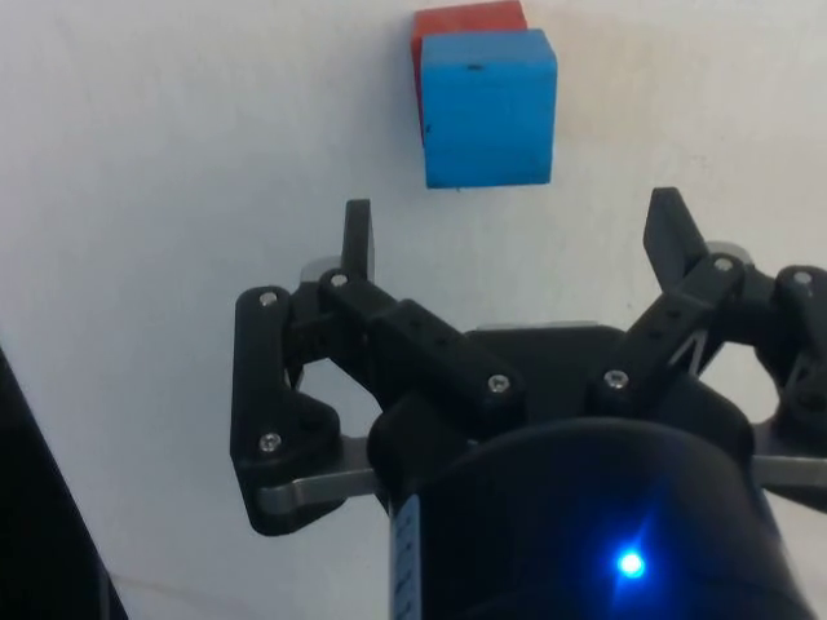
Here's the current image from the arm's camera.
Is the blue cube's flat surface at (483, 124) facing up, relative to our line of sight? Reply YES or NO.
NO
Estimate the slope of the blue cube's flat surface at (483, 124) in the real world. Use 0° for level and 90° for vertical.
3 degrees
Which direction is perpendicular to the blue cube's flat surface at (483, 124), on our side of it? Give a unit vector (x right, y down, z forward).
x=-0.08, y=0.57, z=-0.82
